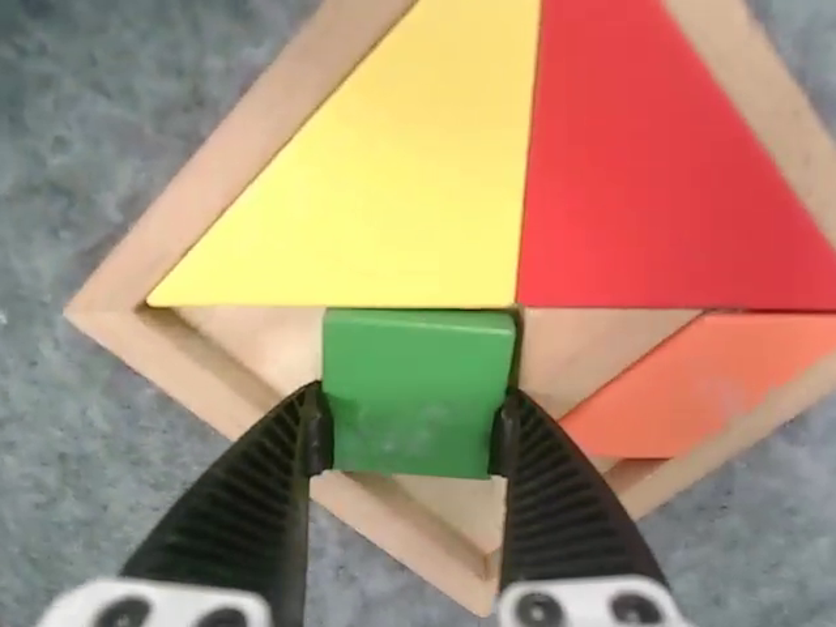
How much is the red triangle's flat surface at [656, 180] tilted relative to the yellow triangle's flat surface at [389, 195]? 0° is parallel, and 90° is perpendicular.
2°
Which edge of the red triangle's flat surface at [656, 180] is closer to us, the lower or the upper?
upper
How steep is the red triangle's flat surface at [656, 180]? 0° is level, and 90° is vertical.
2°
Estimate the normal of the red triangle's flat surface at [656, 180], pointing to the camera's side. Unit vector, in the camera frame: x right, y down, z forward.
x=0.07, y=0.38, z=-0.92
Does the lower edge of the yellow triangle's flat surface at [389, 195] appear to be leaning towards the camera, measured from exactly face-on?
no
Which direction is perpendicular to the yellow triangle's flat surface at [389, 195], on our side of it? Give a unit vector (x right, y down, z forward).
x=0.03, y=0.39, z=-0.92
